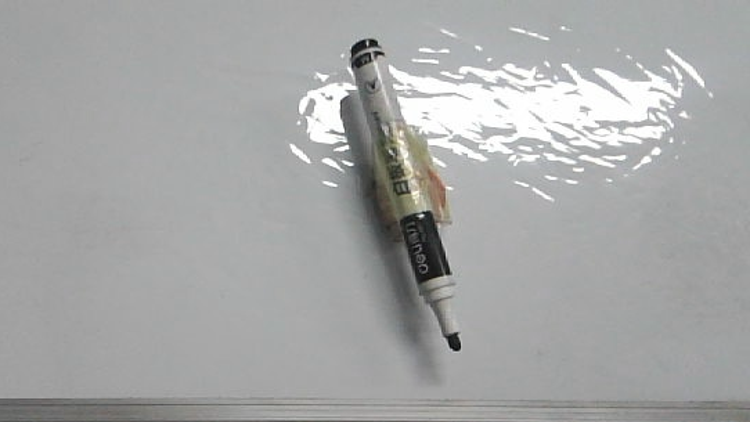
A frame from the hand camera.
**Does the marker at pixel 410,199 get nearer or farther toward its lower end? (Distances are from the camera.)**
nearer

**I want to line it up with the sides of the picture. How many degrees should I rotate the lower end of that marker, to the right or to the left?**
turn it 17° left

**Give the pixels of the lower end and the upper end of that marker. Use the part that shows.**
456,350 and 362,39

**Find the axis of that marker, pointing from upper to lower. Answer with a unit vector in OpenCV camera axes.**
(0.28, 0.92, -0.28)

